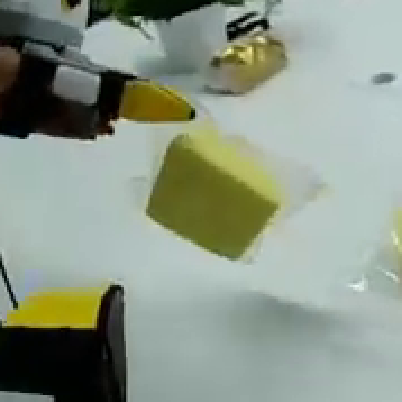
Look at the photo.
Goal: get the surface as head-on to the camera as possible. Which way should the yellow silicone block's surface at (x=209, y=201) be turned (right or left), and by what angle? Turn it 20 degrees right.
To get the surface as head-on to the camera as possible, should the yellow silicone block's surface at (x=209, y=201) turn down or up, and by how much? Turn it 32 degrees up.
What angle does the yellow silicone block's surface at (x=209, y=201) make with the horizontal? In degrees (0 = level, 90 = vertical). 83 degrees.
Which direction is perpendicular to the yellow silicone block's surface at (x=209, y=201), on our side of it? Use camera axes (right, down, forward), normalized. x=-0.32, y=0.50, z=-0.80
